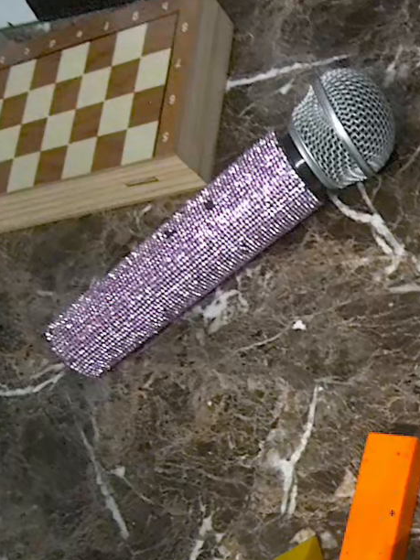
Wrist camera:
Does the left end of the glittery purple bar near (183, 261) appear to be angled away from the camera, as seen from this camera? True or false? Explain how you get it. Ends: left (64, 363); right (296, 164)
Axis, right to left (right, down, forward): [-0.71, 0.60, 0.37]
Result: true
